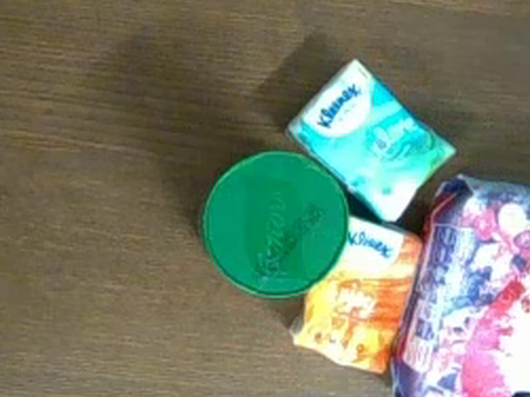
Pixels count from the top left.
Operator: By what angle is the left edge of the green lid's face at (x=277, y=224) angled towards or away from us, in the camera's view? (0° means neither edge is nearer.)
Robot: 10° towards.
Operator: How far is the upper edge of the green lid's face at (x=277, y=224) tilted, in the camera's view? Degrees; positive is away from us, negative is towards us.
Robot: -3
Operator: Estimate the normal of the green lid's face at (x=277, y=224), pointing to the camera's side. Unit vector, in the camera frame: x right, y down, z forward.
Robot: x=0.15, y=0.02, z=-0.99
